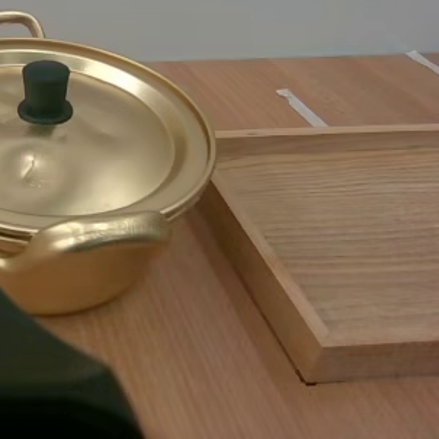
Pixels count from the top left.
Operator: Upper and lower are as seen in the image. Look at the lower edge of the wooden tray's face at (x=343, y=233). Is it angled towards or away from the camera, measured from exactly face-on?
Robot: Towards.
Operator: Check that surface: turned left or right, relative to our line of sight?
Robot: Right.
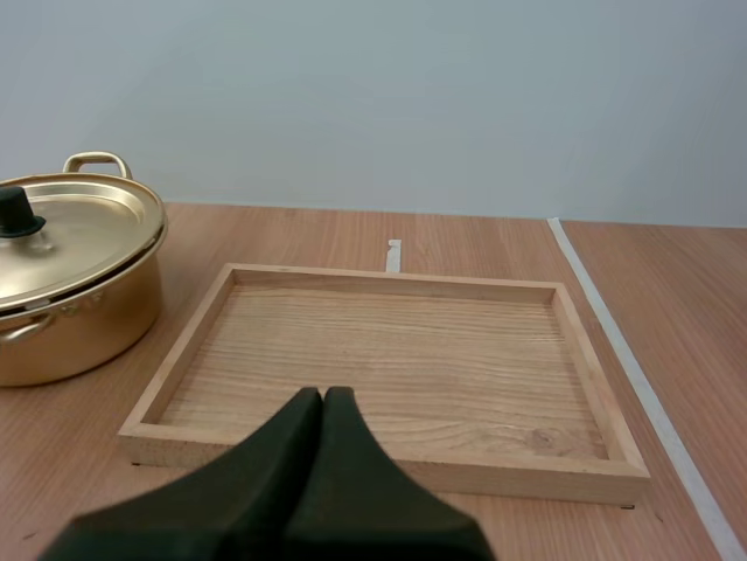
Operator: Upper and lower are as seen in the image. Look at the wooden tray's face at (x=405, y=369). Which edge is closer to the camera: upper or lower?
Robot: Lower.
